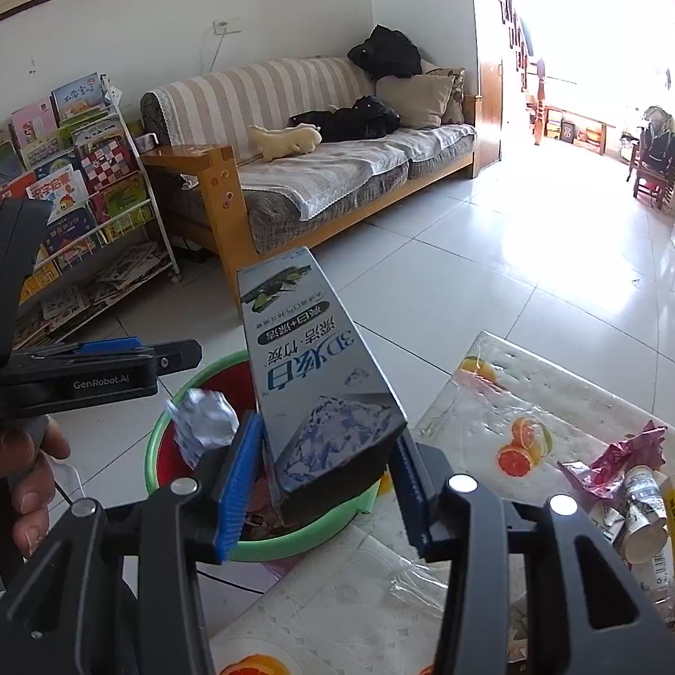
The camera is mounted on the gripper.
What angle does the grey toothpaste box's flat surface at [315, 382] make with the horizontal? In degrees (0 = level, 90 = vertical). 18 deg
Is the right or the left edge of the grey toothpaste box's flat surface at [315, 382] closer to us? the right edge
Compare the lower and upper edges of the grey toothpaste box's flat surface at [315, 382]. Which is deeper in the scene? the upper edge
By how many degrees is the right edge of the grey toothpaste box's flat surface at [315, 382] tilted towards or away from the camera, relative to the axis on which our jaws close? towards the camera by 23 deg
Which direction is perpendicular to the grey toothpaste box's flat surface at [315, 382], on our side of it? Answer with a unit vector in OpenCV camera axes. (-0.37, -0.68, -0.64)
